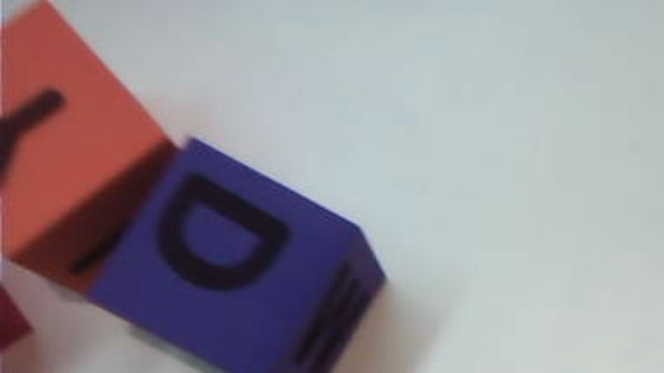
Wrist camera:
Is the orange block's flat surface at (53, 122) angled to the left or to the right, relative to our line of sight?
Left.
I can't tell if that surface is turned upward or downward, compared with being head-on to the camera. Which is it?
Up.
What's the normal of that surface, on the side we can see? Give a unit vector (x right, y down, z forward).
[-0.15, -0.37, -0.92]
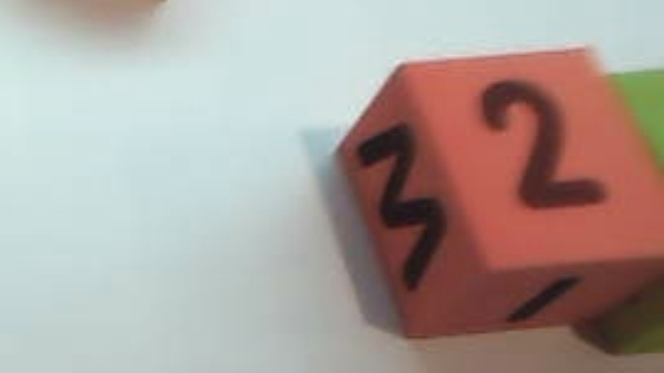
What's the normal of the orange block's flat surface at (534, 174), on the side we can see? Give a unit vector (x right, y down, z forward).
[0.31, -0.42, -0.85]
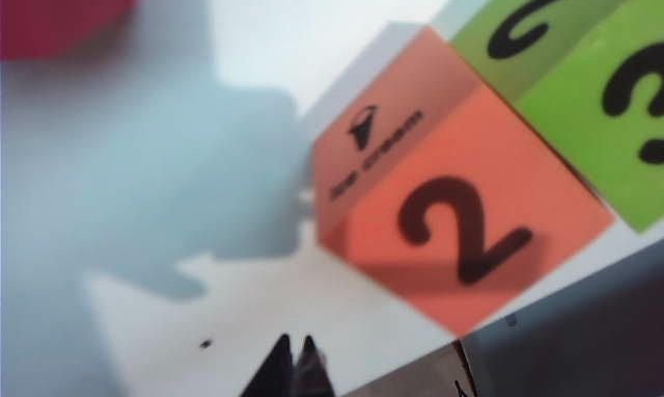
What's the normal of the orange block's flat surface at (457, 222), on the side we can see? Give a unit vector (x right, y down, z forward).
[0.04, 0.53, -0.85]
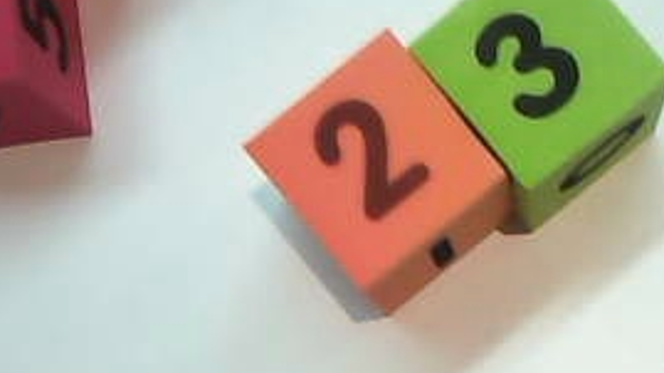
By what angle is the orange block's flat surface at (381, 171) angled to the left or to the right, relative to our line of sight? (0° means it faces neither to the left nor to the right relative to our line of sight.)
Left by 8 degrees.
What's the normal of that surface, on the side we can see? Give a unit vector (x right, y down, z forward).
[-0.18, -0.25, -0.95]
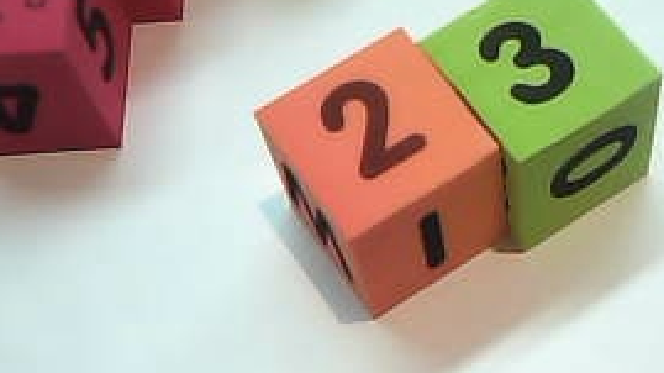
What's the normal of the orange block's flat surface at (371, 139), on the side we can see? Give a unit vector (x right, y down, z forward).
[-0.17, -0.52, -0.84]
